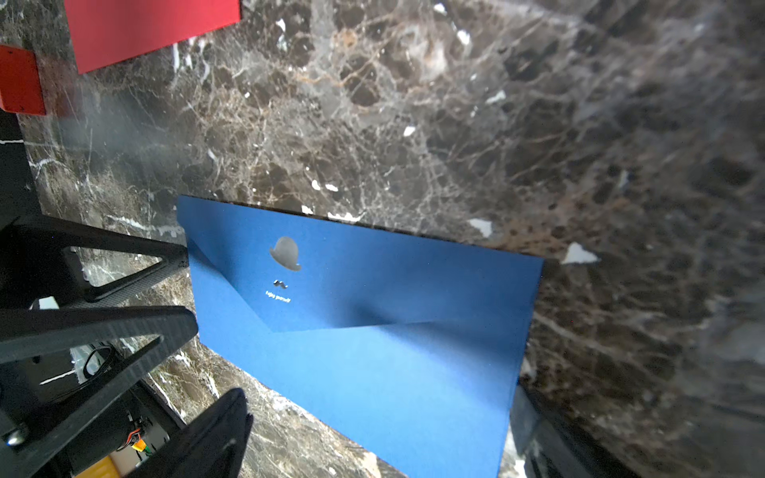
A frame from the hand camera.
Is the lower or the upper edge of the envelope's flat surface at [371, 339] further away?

lower

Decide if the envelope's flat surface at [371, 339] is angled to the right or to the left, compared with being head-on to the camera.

left

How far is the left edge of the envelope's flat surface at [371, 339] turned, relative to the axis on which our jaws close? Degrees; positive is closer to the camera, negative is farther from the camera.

-29

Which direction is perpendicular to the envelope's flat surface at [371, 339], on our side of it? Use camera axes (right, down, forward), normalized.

(-0.48, 0.20, -0.85)

